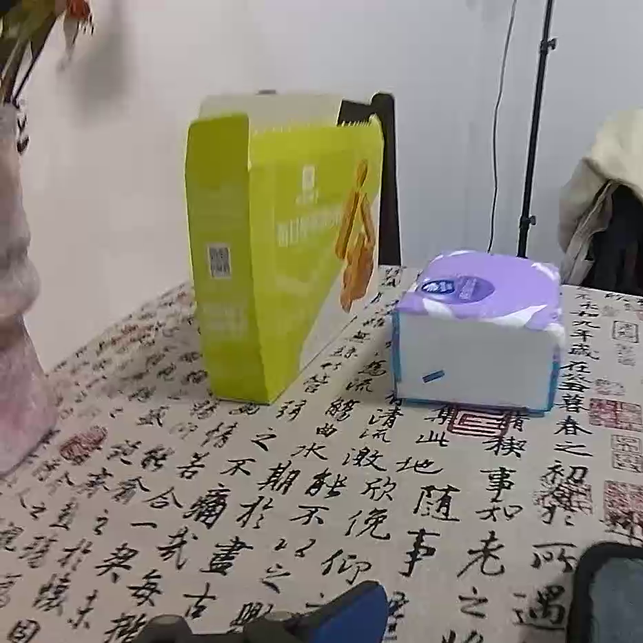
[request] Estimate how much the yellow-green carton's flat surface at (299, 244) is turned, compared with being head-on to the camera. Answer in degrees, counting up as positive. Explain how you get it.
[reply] Normal (right, down, forward): [0.89, 0.11, -0.45]
Result: -8
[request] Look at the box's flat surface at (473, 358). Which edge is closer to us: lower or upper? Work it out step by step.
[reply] Normal (right, down, forward): [-0.37, 0.39, -0.84]
Result: The upper edge
